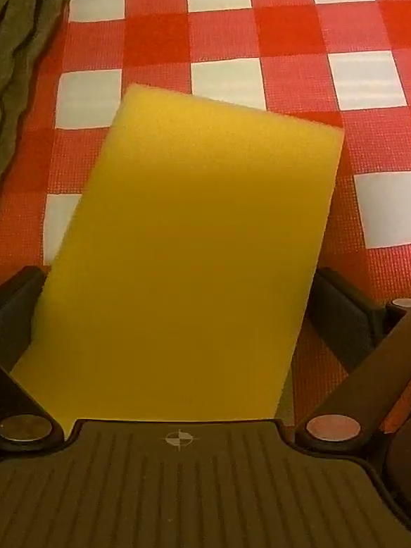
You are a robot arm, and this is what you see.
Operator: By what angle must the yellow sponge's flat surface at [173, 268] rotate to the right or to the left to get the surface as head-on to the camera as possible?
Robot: turn it 4° to the right
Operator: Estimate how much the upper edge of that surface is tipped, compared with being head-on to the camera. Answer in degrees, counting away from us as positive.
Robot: 14
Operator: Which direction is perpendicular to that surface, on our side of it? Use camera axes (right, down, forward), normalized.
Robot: (0.00, -0.23, -0.97)
